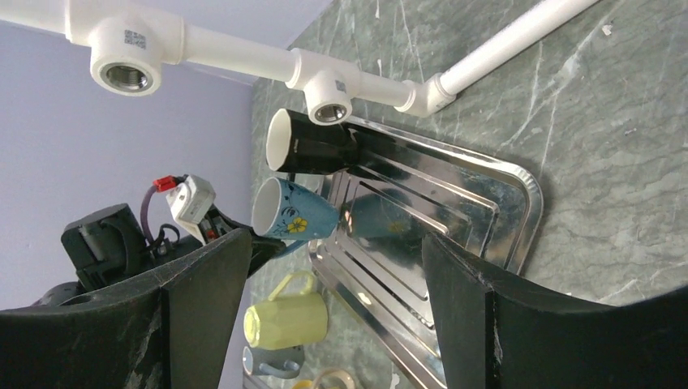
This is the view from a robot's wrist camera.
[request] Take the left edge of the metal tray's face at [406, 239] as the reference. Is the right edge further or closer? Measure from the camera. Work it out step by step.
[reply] Normal (right, down, forward): (-0.83, -0.05, -0.56)
Result: closer
